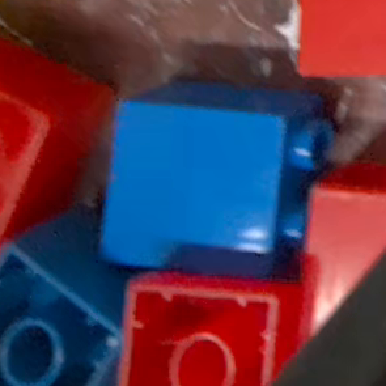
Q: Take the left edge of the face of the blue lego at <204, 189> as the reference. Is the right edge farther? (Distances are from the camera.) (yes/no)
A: no
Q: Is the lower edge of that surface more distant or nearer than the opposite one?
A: more distant
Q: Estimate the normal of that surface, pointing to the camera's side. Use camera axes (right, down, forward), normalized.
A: (-0.55, 0.30, -0.78)
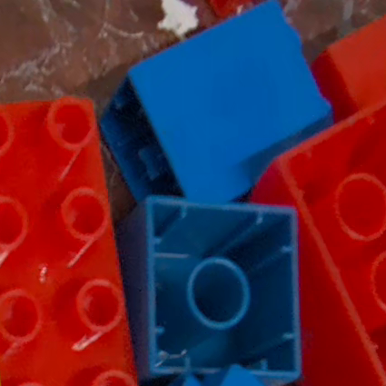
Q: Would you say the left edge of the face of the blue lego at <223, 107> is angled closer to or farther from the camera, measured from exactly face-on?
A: closer
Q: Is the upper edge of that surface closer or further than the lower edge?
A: further
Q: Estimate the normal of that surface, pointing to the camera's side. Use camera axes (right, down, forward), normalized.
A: (0.51, -0.43, -0.75)
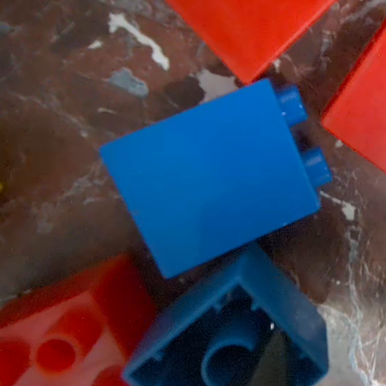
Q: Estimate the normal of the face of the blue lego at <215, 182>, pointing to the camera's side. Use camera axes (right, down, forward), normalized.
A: (-0.25, 0.29, -0.92)
